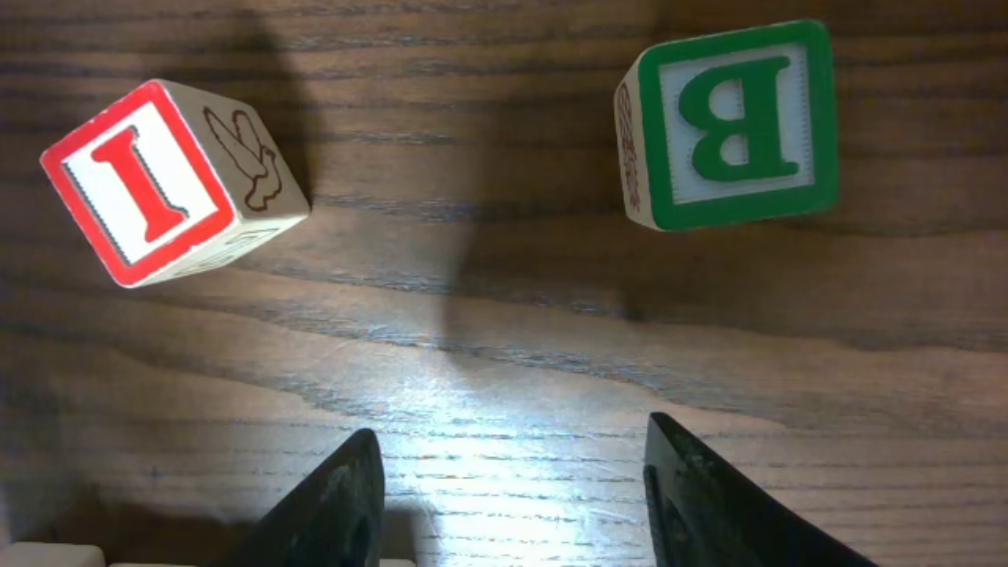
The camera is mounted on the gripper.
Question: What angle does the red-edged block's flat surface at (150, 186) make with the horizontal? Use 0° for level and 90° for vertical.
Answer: 1 deg

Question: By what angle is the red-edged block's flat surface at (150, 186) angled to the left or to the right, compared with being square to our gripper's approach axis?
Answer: 5 deg left

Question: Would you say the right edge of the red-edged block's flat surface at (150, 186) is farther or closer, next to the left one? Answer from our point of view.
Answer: Closer

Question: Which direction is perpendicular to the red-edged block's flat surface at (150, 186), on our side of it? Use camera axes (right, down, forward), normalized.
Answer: (-0.08, 0.18, -0.98)

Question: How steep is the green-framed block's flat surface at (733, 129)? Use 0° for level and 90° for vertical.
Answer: 1 deg

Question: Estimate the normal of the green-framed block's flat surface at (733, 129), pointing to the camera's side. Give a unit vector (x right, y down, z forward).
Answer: (-0.09, 0.16, -0.98)

